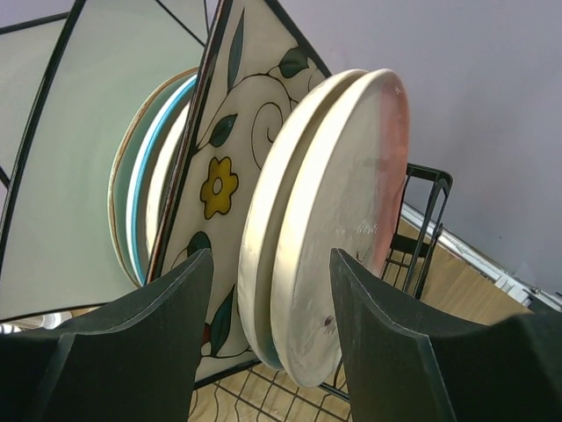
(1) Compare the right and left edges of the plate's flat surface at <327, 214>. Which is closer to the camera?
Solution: left
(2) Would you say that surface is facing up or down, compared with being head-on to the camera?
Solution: down
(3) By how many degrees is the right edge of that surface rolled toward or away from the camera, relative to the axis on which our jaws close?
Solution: 61° away
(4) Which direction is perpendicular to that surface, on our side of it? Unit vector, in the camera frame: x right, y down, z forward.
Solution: x=0.87, y=0.23, z=-0.43
